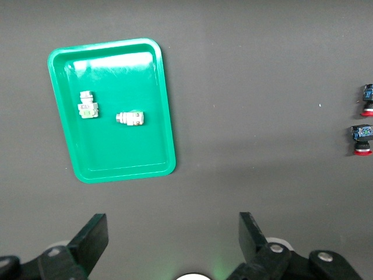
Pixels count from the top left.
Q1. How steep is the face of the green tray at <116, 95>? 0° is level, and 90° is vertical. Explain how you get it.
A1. Normal (right, down, forward): (-0.01, 0.23, -0.97)
Up: (-0.01, 0.23, -0.97)
Result: 0 degrees

